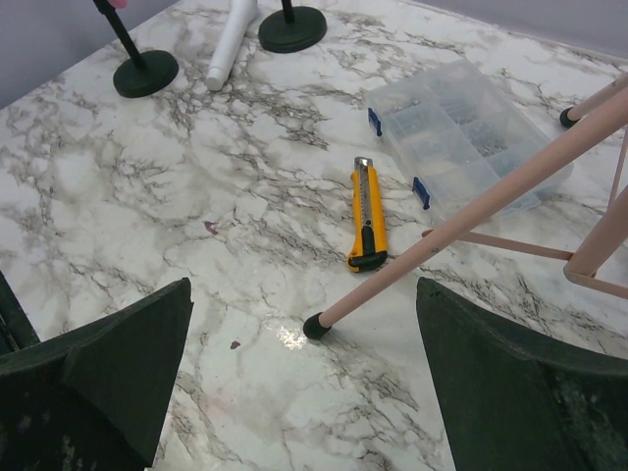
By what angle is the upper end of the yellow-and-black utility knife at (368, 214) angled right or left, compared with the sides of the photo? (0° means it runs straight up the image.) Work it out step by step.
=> Ends: upper (364, 157); lower (372, 271)
Result: left by 4°
